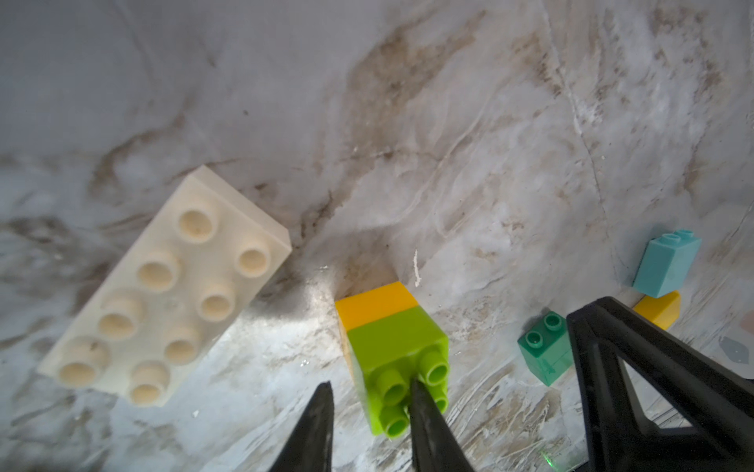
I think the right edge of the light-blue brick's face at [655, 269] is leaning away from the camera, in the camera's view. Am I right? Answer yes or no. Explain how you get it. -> Normal (right, down, forward): [-0.93, 0.22, -0.31]
Result: no
